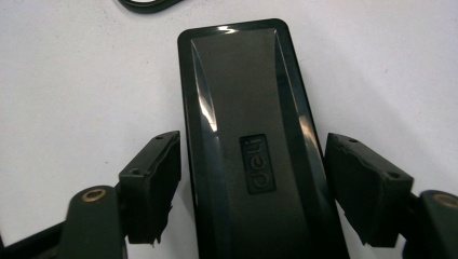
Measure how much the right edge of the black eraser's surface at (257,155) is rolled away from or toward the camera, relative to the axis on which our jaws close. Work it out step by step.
Normal (right, down, forward): (-0.02, -0.29, -0.96)
Line between the fingertips: (1.00, 0.01, 0.01)
Result: toward by 1 degree
